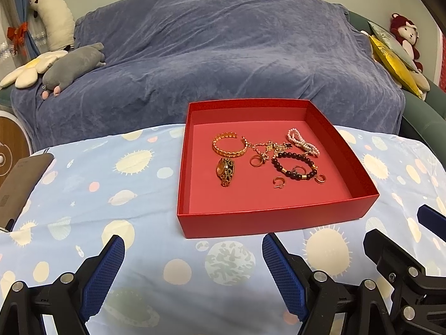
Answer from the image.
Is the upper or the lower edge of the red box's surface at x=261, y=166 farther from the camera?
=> Upper.
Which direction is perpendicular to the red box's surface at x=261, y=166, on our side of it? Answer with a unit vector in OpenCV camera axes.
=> x=-0.02, y=-0.71, z=-0.70
